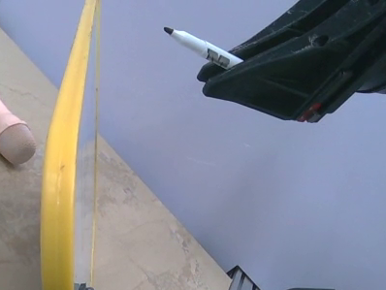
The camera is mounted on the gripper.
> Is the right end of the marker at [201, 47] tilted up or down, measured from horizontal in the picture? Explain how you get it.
Ends: right [239, 67]; left [164, 28]
Result: down
